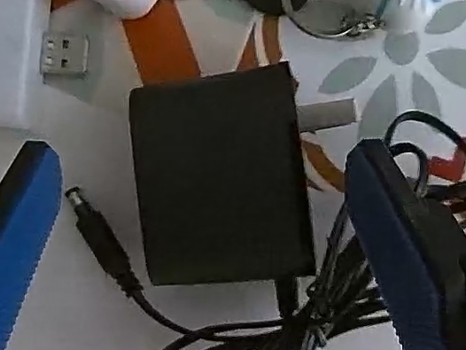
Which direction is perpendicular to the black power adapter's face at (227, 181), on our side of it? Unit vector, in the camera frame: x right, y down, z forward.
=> (-0.13, 0.03, -0.99)
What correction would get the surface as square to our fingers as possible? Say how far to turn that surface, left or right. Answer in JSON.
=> {"turn": "right", "degrees": 12}
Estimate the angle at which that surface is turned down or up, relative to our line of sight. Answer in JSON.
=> {"direction": "down", "degrees": 2}
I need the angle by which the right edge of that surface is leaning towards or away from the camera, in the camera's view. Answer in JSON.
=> {"direction": "towards", "degrees": 8}
